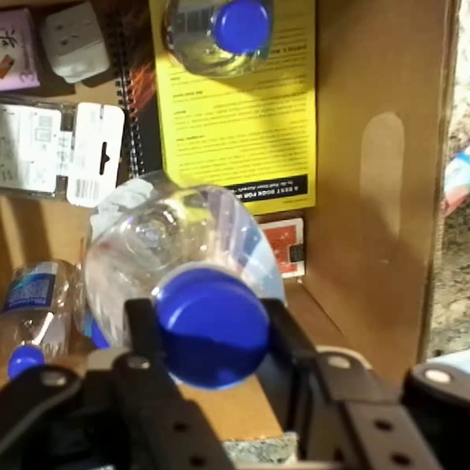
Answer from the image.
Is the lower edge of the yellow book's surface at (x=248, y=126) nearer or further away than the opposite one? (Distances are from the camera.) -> further away
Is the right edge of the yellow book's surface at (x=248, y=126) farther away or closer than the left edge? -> farther away
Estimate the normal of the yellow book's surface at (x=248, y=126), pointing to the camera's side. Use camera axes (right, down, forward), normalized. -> x=0.19, y=0.33, z=-0.92
